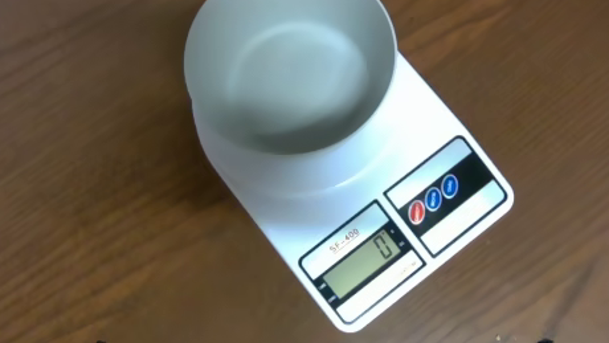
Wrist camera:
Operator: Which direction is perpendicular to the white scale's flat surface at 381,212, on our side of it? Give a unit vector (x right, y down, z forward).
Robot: x=-0.03, y=-0.19, z=-0.98
